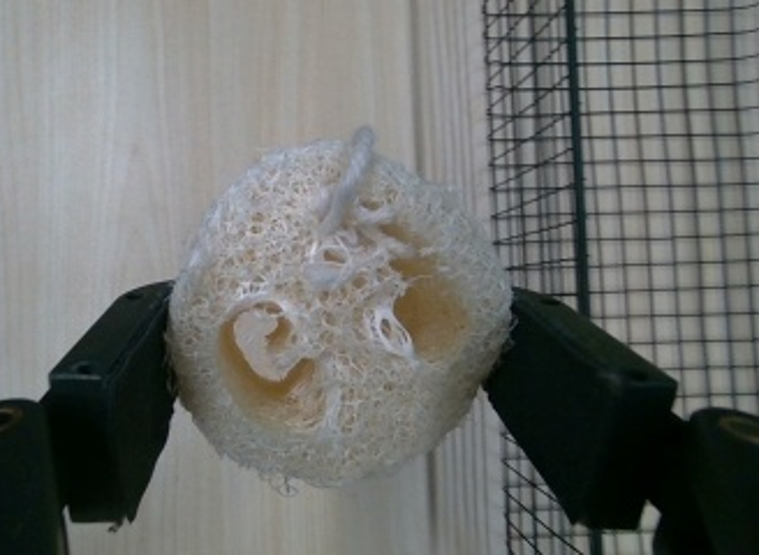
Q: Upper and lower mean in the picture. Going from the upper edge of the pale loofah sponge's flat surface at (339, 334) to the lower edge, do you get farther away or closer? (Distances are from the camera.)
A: Farther away
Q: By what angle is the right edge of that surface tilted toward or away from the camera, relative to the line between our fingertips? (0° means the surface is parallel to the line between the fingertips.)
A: Away by 1°
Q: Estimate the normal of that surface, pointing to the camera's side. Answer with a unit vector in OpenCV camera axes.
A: x=0.20, y=0.15, z=-0.97
